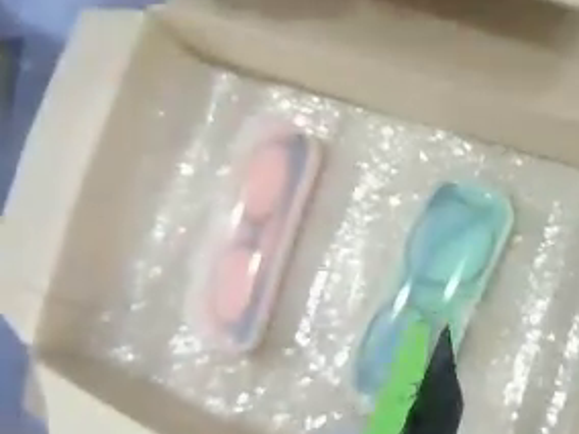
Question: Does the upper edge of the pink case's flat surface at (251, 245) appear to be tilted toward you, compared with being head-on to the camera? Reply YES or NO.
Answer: NO

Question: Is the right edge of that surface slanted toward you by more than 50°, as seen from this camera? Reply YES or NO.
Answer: NO

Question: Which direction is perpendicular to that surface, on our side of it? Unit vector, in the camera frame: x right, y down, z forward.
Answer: [-0.42, -0.19, -0.89]

